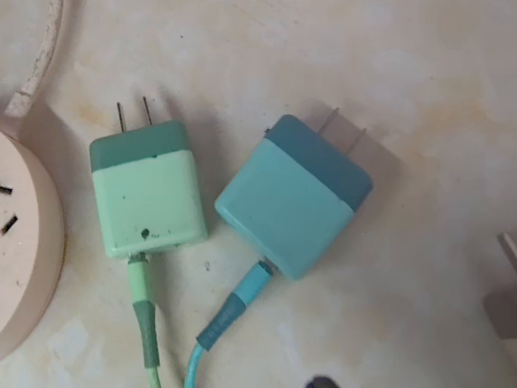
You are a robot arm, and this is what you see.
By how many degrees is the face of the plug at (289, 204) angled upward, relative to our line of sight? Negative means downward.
7
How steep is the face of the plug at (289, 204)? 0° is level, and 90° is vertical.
3°.
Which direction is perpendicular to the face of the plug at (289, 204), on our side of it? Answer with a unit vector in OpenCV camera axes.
(-0.02, -0.14, -0.99)
